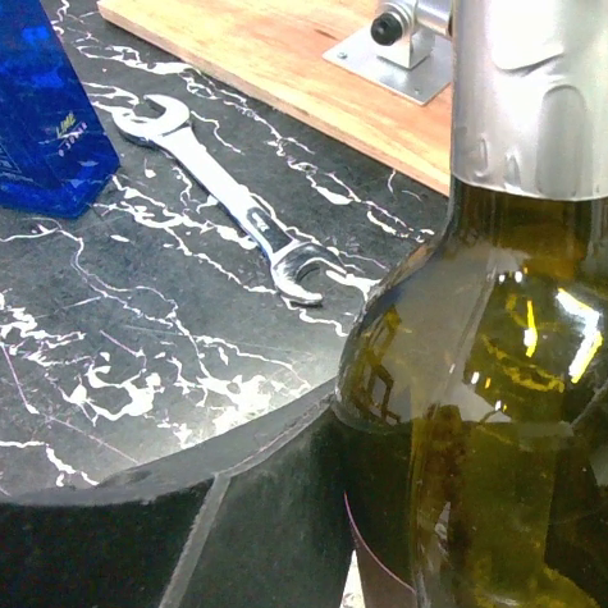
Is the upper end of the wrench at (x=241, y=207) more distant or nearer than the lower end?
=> More distant
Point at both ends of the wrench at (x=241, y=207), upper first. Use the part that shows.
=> (x=139, y=99) and (x=327, y=297)
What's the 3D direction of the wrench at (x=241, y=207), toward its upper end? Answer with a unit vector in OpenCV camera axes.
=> x=-0.56, y=-0.65, z=0.52
